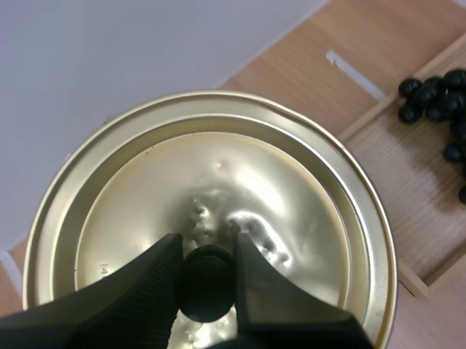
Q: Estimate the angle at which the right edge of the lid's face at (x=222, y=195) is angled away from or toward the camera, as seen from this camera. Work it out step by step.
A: Normal (right, down, forward): (-0.06, -0.06, -1.00)
Result: 6° toward.
